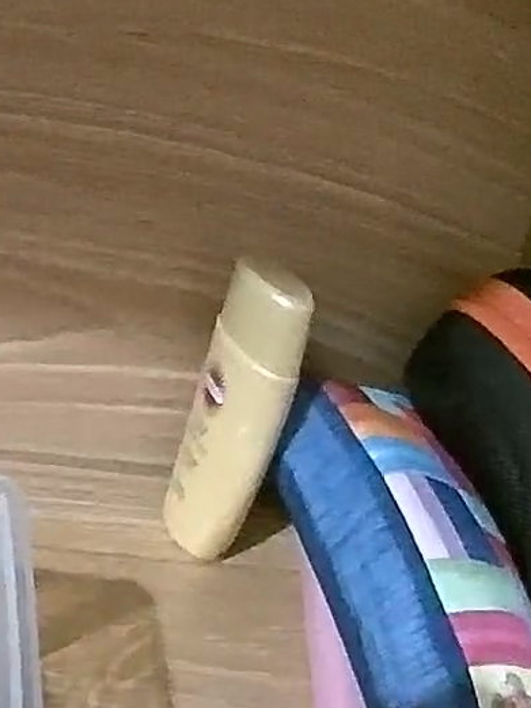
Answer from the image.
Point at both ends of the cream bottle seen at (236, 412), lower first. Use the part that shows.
(185, 555) and (276, 267)
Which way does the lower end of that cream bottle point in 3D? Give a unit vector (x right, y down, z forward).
[-0.31, 0.87, 0.38]
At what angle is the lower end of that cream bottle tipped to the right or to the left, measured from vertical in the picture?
left by 18°
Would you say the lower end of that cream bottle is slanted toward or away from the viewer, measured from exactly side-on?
away
